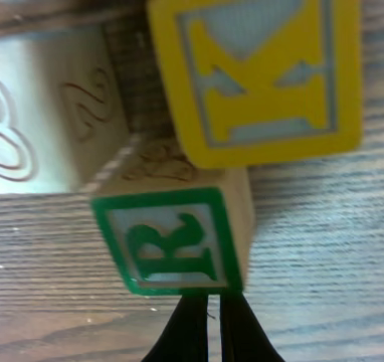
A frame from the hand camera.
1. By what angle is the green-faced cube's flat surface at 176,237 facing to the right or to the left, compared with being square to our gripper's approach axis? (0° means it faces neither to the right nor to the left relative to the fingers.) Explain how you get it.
Normal (right, down, forward): x=-0.21, y=0.44, z=-0.87
Fingers: x=0.09, y=-0.42, z=0.90
Result: 7° to the left.
